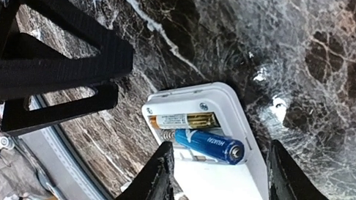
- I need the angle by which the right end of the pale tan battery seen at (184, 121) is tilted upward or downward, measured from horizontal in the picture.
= Up by 2°.
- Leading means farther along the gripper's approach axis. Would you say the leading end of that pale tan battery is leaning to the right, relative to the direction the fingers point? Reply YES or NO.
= NO
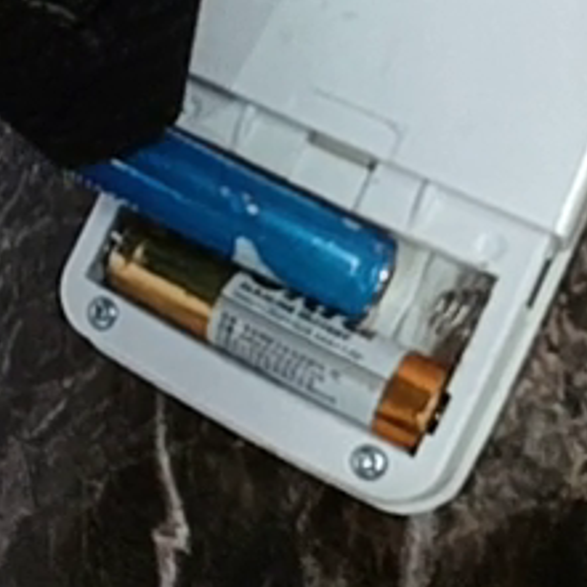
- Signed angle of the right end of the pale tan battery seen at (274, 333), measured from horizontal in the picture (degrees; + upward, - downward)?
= -28
